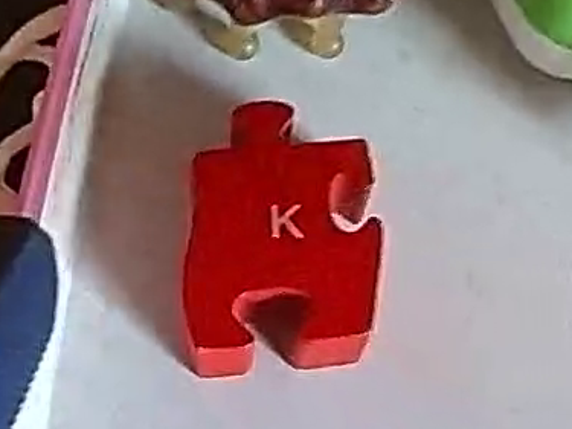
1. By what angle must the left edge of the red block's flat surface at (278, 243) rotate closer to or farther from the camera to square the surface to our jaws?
Turn it farther from the camera by 8°.
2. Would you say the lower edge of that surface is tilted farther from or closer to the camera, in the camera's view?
Closer.
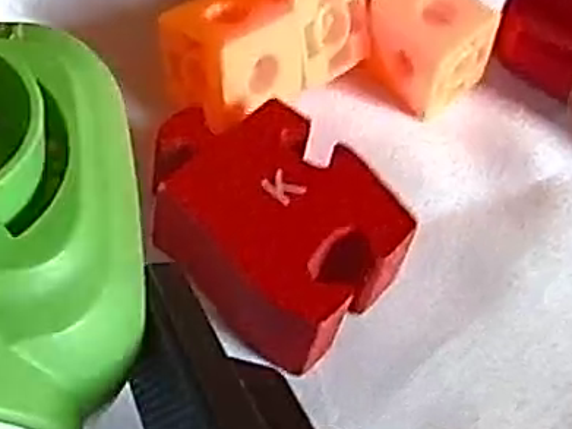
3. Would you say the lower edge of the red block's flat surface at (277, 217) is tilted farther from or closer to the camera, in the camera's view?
Closer.
